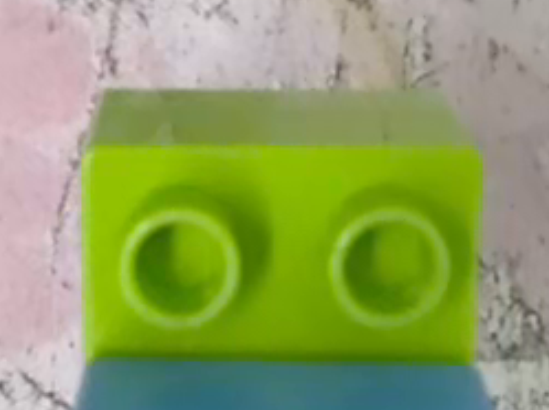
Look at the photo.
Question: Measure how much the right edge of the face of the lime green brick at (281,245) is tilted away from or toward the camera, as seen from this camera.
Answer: 1 degree away

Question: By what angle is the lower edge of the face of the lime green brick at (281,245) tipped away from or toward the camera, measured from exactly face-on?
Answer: 5 degrees away

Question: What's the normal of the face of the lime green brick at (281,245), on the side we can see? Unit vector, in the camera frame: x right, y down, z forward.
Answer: (0.02, 0.06, -1.00)

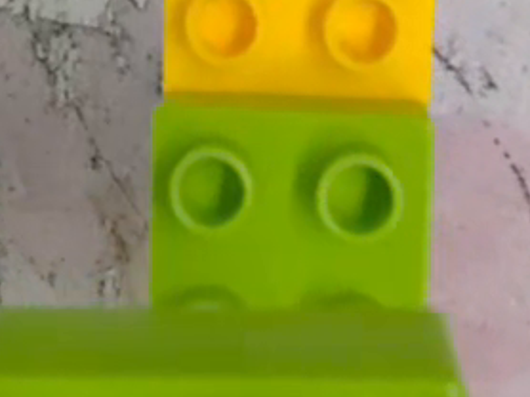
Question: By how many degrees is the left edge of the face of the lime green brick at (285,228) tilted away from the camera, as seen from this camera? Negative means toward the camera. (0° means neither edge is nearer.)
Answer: -6

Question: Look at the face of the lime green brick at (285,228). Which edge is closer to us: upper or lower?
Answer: upper

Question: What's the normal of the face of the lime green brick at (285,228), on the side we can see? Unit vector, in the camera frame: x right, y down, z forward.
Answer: (0.08, 0.25, -0.96)

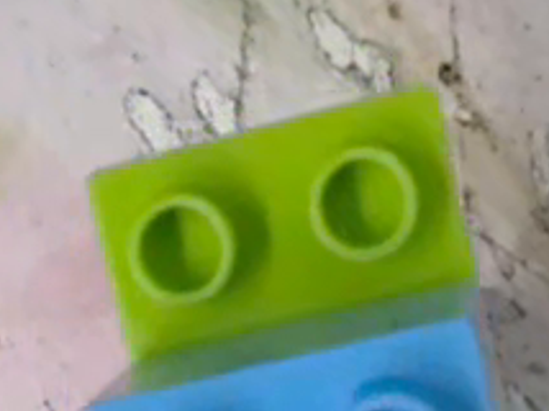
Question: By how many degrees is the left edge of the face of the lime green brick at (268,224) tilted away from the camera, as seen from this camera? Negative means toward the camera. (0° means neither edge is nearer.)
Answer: 7

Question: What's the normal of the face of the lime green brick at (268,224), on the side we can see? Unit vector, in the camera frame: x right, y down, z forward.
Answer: (-0.12, -0.12, -0.99)

